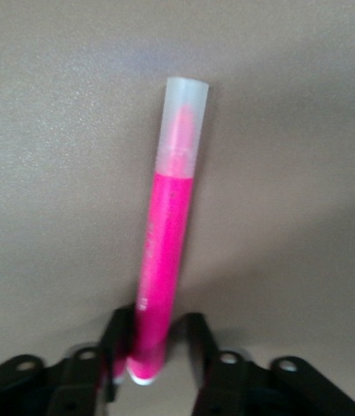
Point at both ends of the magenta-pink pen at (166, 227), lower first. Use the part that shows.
(143, 384) and (188, 78)
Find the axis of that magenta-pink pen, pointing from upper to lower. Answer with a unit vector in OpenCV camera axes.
(-0.15, 0.97, 0.17)
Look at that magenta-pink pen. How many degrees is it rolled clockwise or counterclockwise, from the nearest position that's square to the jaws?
Clockwise by 9 deg.
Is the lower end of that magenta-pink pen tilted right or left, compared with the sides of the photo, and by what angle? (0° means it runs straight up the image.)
Left by 8 deg.
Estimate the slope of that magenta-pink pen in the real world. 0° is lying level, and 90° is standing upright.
5 deg.
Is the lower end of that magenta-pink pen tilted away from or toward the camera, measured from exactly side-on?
Away from the camera.
